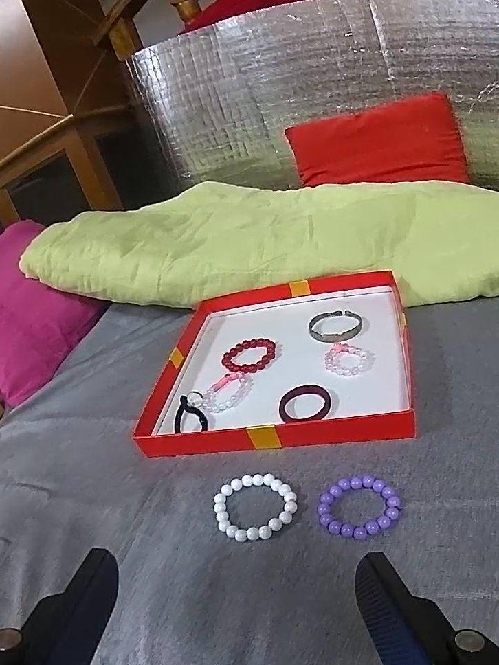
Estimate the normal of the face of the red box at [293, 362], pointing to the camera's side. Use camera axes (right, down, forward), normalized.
(-0.31, -0.82, -0.48)
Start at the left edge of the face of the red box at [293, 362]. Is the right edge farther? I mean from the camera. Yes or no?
no
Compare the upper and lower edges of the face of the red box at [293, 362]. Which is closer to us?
the lower edge
